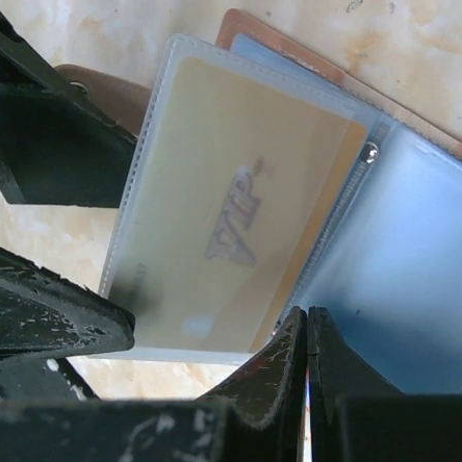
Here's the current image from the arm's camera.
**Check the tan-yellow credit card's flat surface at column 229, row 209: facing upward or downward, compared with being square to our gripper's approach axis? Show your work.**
Normal (right, down, forward): [0.27, 0.50, -0.82]
Fingers: [0.13, -0.73, 0.67]
Result: up

